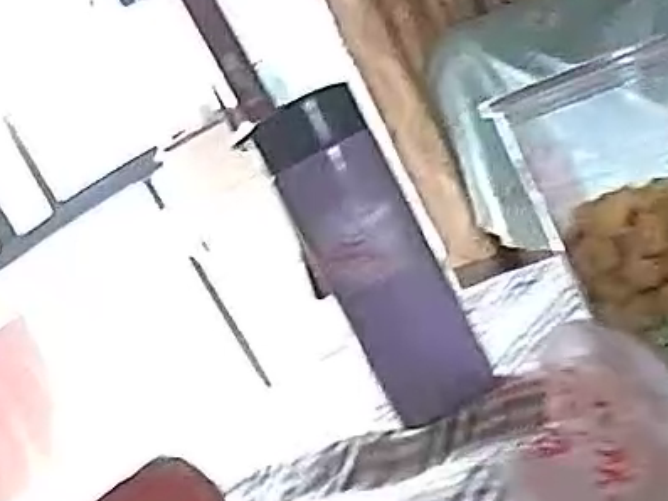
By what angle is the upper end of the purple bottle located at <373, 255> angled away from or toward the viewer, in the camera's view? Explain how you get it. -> Ends: upper <289, 101>; lower <457, 411>
Axis, lower to upper (right, down, forward): [-0.48, -0.88, -0.03]
Result: Toward by 3°
